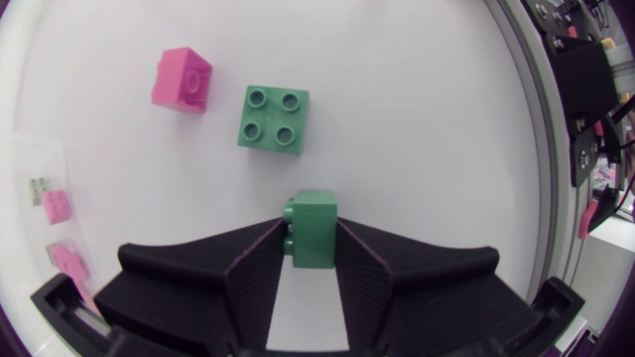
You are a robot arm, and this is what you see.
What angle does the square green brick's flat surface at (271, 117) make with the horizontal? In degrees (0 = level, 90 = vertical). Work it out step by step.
Normal (right, down, forward): (0.01, 0.14, -0.99)
Up: (0.00, 0.11, -0.99)
Result: 2°
